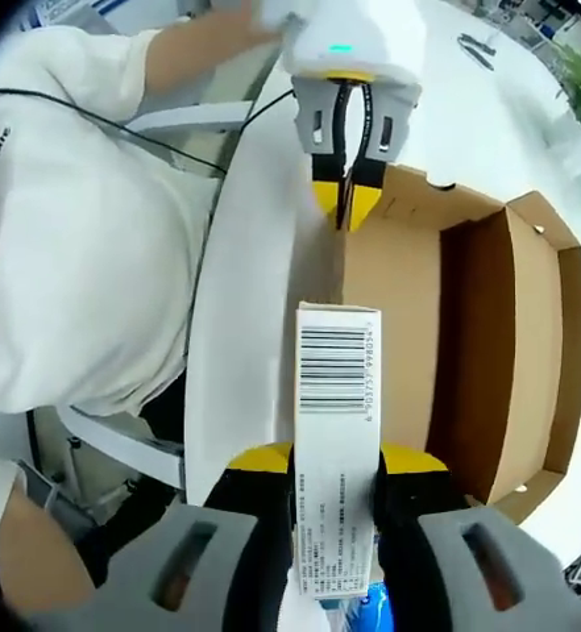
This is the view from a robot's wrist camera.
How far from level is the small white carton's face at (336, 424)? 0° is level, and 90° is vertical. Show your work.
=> Normal (right, down, forward): [-0.01, -0.20, -0.98]
Up: [0.05, -0.12, -0.99]
Result: 6 degrees
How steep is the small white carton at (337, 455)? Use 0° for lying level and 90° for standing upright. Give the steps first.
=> Ends: upper (338, 303); lower (333, 602)
Axis, lower to upper (right, down, forward): [0.04, -0.98, 0.20]
Up: [0.05, -0.12, -0.99]
Result: 5 degrees
